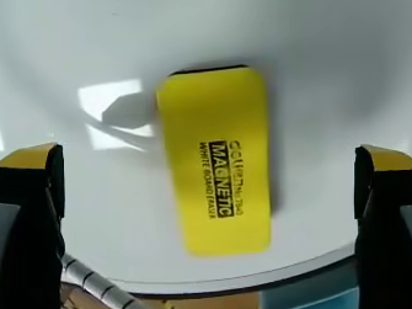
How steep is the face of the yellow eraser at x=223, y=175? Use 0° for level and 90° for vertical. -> 1 degree.
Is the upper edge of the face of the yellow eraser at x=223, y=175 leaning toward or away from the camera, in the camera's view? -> Toward.
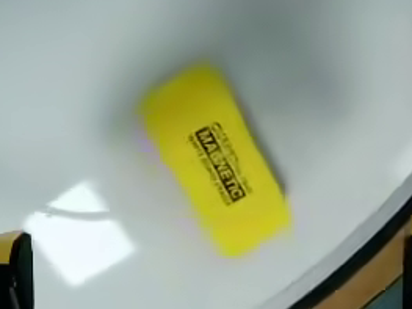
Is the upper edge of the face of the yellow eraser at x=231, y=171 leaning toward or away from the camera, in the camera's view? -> Toward.
